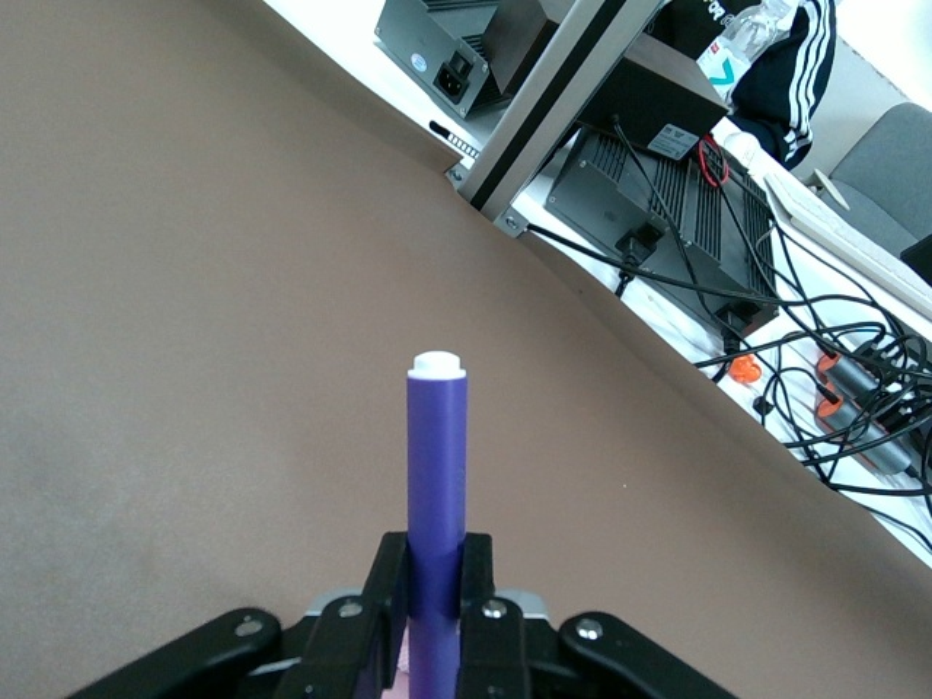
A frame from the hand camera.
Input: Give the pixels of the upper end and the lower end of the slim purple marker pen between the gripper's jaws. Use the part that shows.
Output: (x=439, y=351) and (x=434, y=698)
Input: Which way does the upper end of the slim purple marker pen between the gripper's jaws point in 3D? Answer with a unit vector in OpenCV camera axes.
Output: (0.02, -0.99, -0.14)
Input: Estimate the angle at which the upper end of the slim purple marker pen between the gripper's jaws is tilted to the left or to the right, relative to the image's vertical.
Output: 1° to the right
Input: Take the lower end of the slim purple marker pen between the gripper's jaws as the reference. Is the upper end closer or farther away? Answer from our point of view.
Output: closer
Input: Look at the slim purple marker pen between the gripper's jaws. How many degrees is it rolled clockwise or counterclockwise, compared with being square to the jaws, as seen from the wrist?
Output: 2° clockwise
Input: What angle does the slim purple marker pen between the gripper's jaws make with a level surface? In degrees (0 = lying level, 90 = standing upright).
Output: 39°
